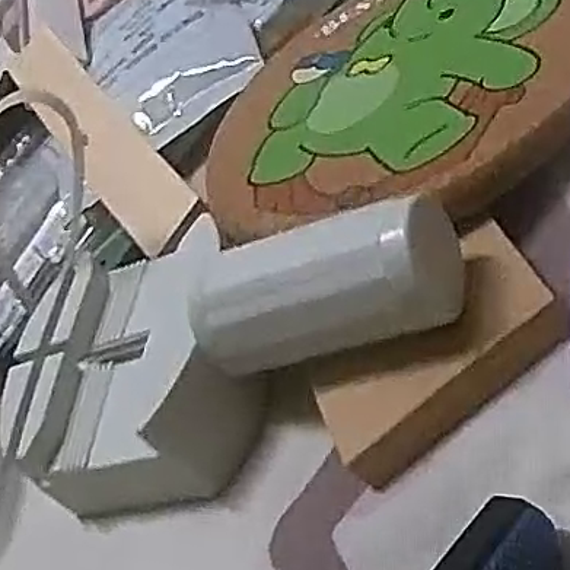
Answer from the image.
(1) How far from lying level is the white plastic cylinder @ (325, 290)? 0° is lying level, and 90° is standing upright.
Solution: 2 degrees
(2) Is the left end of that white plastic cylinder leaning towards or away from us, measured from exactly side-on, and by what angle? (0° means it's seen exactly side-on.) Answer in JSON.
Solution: {"direction": "away", "degrees": 32}
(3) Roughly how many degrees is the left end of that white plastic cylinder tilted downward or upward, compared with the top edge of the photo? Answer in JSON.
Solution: {"direction": "down", "degrees": 17}
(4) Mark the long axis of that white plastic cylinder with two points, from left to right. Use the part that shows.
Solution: (190, 332) and (462, 250)
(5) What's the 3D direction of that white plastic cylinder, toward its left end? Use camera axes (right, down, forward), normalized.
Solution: x=-0.81, y=0.23, z=0.55
